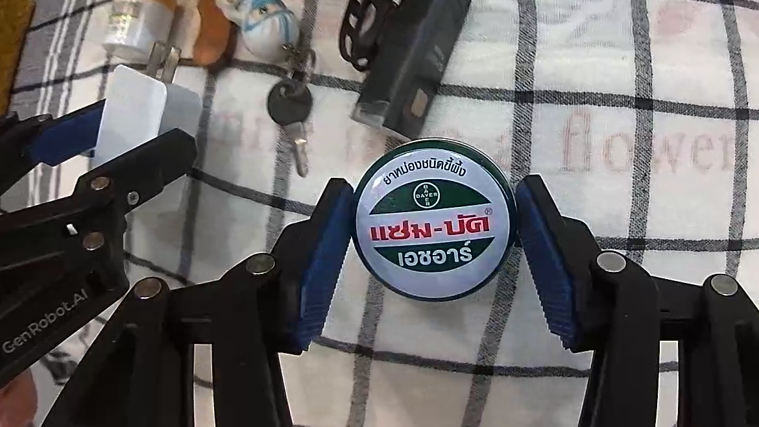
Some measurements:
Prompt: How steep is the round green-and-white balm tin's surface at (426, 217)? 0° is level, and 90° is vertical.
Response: 6 deg

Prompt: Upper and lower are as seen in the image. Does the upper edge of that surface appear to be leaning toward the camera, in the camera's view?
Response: yep

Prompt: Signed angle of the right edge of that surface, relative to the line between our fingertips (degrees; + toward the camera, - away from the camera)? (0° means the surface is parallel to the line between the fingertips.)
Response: 6

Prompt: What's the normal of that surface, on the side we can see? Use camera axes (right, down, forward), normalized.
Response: (-0.24, 0.14, -0.96)

